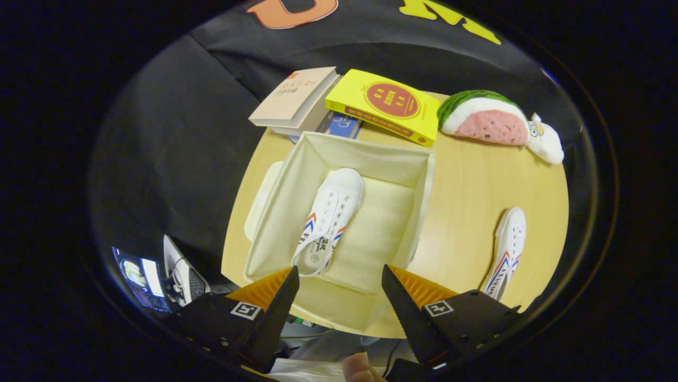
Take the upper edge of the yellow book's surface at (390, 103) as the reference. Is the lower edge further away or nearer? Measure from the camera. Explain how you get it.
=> Normal (right, down, forward): (0.04, -0.15, -0.99)
Result: Nearer
